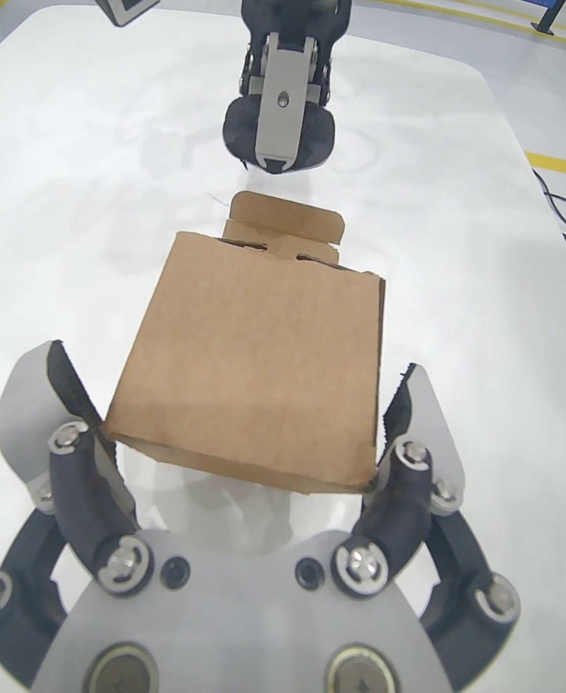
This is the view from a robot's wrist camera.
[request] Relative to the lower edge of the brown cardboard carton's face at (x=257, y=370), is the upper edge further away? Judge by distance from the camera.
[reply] yes
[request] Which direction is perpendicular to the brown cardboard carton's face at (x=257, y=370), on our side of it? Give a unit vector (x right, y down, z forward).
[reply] (0.16, -0.46, -0.87)
